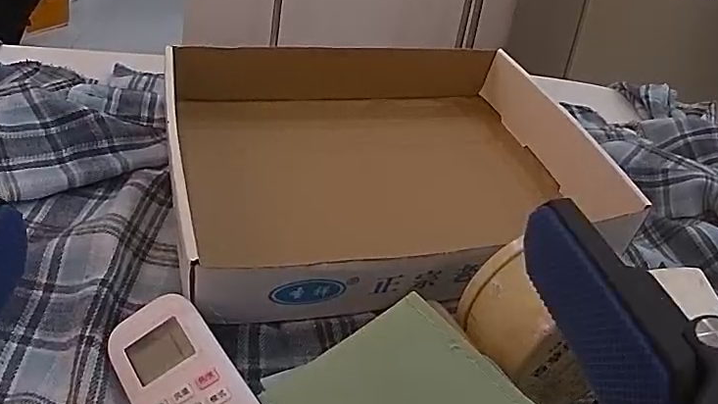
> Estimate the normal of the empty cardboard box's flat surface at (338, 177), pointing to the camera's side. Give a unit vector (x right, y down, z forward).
x=0.21, y=-0.74, z=-0.64
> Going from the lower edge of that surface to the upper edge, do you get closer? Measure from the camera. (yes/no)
no
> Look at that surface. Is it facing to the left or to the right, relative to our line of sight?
right
